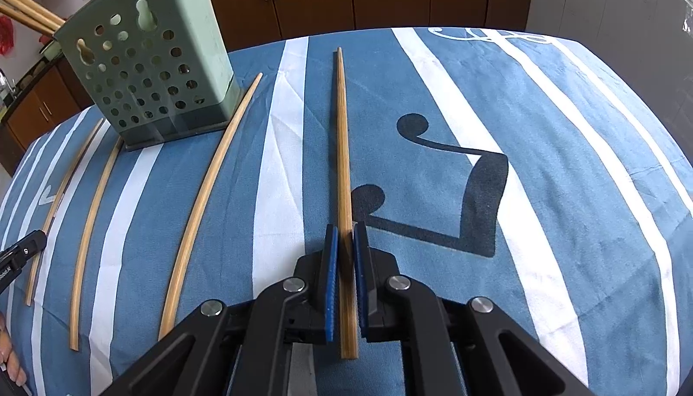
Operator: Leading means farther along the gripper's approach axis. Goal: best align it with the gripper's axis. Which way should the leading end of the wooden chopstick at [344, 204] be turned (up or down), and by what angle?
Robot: Turn it down by 35°
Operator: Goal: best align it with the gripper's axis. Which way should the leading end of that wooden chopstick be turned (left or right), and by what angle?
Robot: Turn it right by 2°
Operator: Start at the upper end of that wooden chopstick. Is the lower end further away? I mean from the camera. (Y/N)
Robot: N
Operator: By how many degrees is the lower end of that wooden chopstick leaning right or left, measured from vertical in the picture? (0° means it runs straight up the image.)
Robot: Right by 2°
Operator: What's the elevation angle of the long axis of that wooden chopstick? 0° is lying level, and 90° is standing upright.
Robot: 0°
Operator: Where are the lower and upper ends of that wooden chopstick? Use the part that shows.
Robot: [349, 359] and [339, 47]
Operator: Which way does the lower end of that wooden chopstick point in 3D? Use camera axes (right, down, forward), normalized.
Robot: x=0.03, y=0.83, z=-0.56
